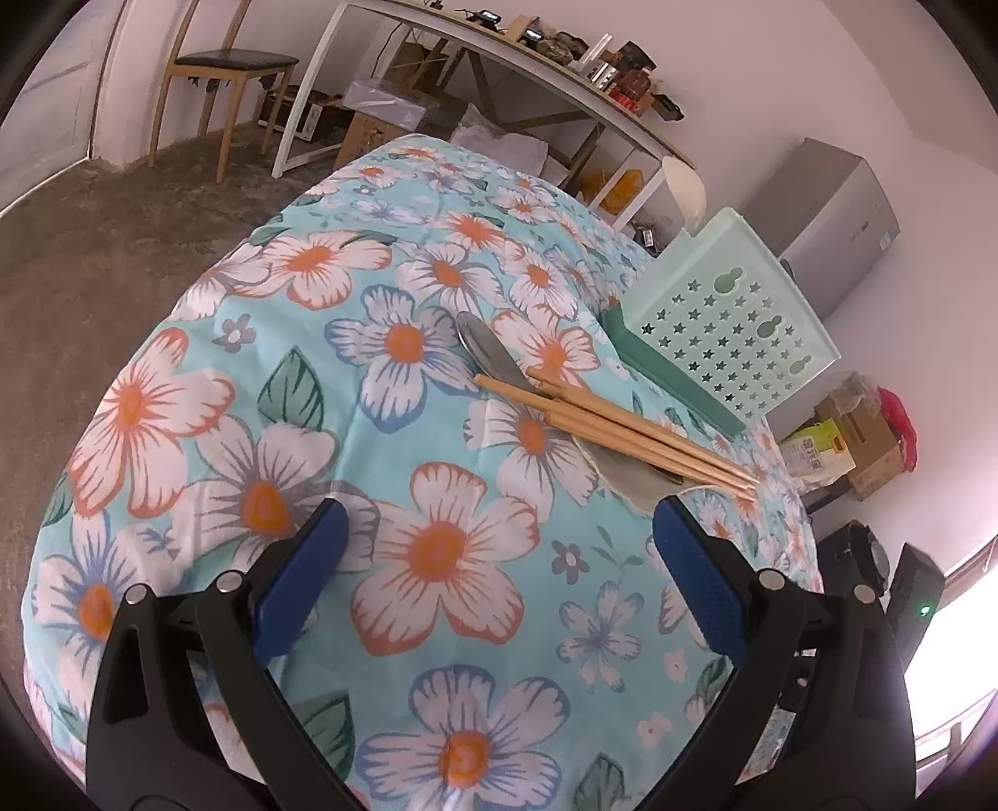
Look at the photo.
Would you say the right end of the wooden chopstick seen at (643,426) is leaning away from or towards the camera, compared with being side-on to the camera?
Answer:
away from the camera
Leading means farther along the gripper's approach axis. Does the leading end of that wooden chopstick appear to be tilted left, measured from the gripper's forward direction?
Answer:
nope
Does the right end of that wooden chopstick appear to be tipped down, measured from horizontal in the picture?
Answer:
yep
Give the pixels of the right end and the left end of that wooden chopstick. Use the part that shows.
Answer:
(758,481) and (525,373)
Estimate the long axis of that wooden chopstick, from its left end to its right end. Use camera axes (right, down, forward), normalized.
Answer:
(0.86, 0.33, 0.39)
